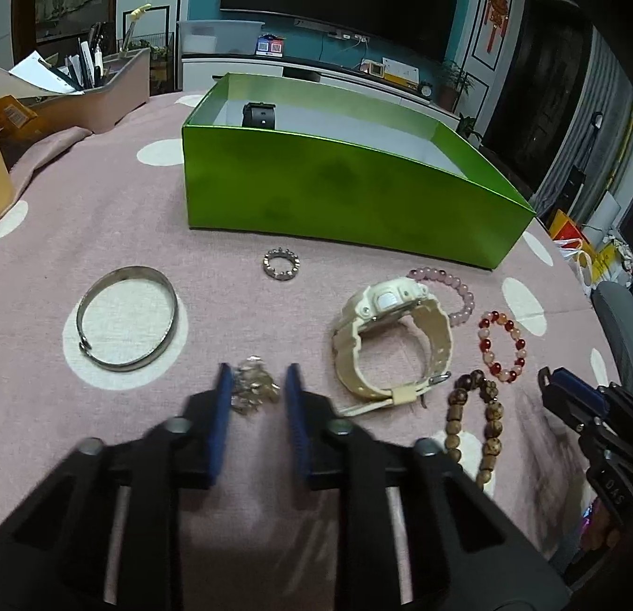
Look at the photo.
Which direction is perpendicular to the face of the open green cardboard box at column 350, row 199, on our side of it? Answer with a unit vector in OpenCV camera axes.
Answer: x=0.08, y=0.83, z=-0.56
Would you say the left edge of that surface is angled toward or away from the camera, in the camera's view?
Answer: Toward
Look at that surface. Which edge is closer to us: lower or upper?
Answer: Upper
